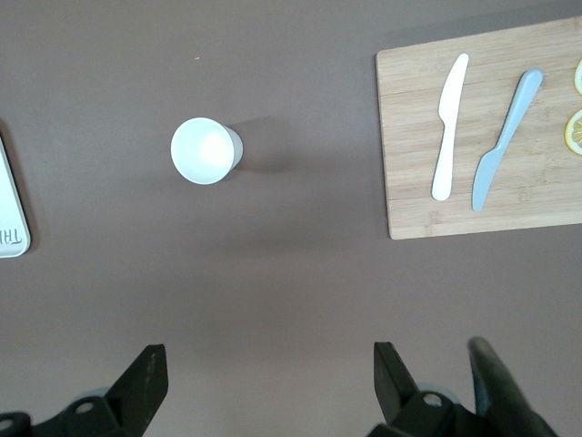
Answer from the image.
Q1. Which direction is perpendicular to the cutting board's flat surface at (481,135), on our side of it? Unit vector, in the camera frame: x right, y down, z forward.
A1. [-0.13, 0.24, -0.96]

